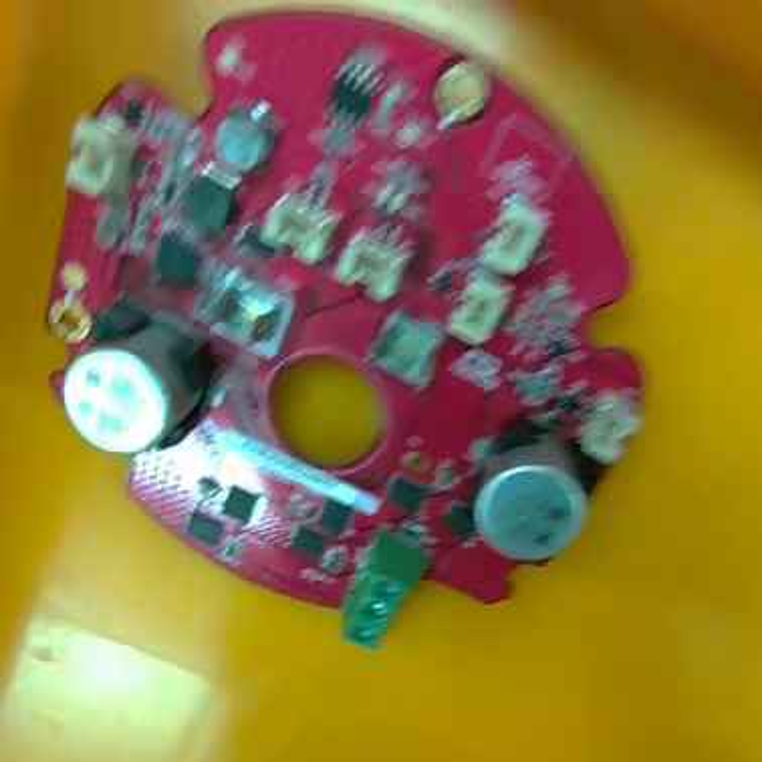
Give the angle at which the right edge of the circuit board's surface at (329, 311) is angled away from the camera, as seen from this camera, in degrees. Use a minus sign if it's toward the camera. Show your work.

Normal (right, down, forward): x=-0.15, y=0.29, z=-0.94
Result: -12

